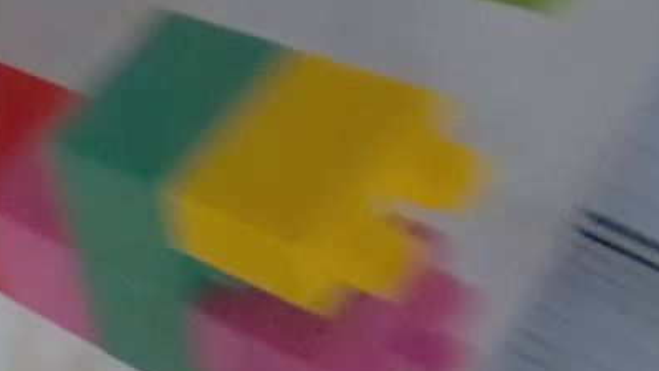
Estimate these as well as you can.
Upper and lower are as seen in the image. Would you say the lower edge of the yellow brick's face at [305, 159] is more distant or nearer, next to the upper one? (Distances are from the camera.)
nearer

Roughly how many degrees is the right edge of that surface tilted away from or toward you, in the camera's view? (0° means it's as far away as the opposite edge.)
7 degrees toward me

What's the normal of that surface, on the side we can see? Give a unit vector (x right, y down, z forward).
[-0.07, -0.69, -0.72]

